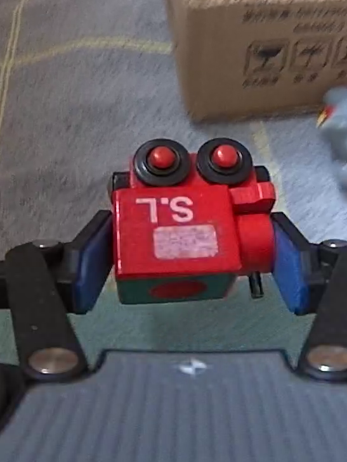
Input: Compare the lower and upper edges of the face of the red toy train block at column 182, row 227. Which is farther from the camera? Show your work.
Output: Normal (right, down, forward): (0.05, -0.46, -0.88)
Result: Upper
